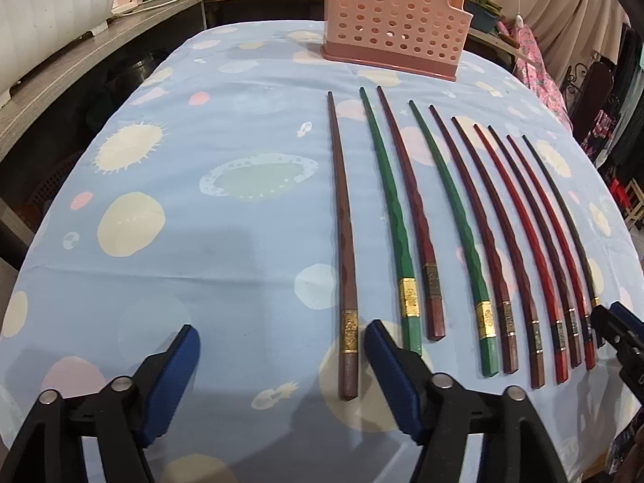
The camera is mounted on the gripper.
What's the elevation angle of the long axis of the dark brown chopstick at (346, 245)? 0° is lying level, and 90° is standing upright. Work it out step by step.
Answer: Ends: upper (329, 91); lower (348, 400)
Axis, lower to upper (right, down, forward): (-0.01, -0.84, 0.55)
Up: (0.10, -0.54, -0.84)
Result: 1°
